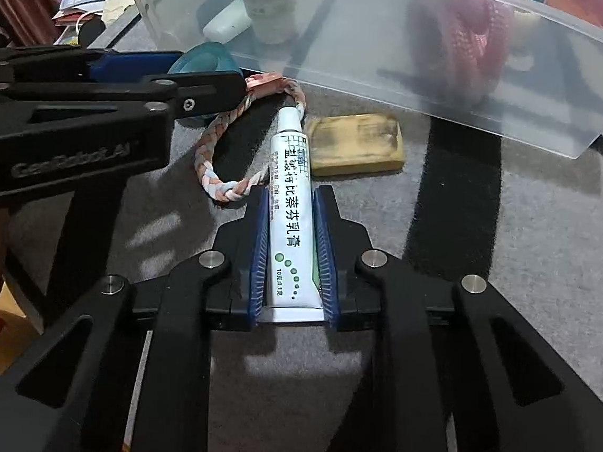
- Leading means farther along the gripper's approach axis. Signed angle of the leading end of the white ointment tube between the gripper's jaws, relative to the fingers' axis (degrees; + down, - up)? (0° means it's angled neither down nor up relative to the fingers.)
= -34
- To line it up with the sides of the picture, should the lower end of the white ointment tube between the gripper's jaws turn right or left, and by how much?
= turn it left by 1 degree
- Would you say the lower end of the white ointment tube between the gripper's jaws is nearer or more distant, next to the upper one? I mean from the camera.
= nearer
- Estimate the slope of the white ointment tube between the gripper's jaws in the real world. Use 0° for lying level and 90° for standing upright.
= 3 degrees
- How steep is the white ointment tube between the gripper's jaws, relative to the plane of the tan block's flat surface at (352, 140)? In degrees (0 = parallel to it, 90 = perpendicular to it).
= 7 degrees
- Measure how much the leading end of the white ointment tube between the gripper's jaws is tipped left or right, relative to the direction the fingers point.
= 0 degrees
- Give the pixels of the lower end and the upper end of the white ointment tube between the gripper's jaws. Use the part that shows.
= (292, 323) and (289, 102)
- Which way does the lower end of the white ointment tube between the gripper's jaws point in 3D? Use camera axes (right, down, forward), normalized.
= [0.03, 0.93, -0.38]
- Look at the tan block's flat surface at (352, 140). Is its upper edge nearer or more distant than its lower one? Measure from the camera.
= more distant
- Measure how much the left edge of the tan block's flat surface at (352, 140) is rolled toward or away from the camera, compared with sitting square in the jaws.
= away from the camera by 8 degrees
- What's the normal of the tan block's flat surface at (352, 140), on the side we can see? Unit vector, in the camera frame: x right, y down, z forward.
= [-0.09, -0.26, -0.96]
